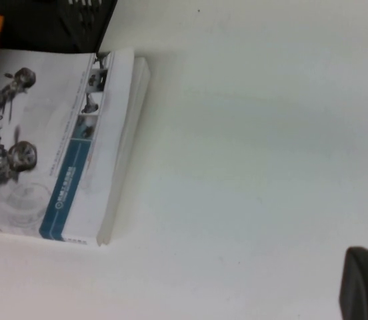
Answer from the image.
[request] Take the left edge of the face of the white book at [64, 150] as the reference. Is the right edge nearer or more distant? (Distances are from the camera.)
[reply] nearer
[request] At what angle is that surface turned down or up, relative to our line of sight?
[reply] 27 degrees up
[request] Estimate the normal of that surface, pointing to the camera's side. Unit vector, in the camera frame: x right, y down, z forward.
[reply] (-0.15, -0.39, -0.91)
